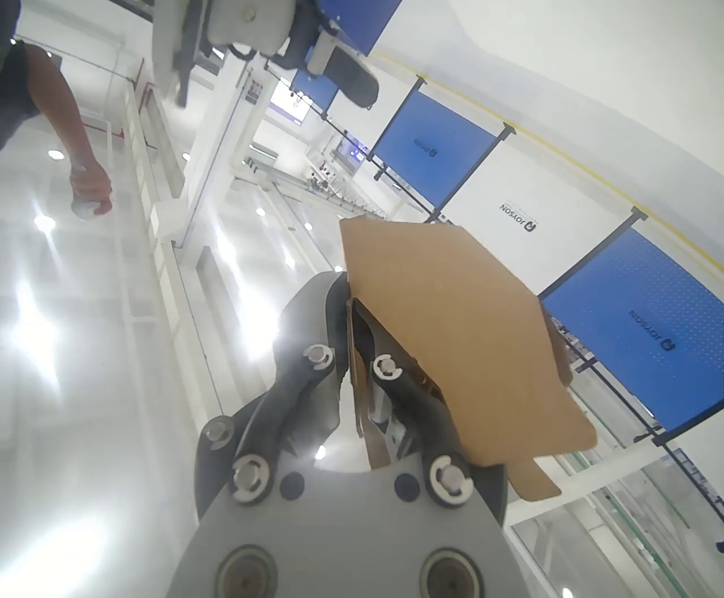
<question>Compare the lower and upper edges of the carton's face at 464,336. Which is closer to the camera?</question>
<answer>lower</answer>
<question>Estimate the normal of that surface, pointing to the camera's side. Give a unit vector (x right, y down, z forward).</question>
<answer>x=0.05, y=-0.74, z=-0.67</answer>
